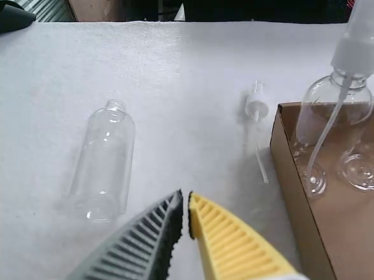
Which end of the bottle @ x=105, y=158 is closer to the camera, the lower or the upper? the lower end
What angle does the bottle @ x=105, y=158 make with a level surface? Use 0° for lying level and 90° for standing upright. 0 degrees
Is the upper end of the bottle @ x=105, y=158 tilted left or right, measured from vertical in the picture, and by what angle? 9 degrees right
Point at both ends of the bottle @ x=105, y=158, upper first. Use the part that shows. x=114, y=99 and x=96, y=220
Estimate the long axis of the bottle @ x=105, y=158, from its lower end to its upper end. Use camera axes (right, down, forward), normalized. (-0.07, -0.74, 0.67)
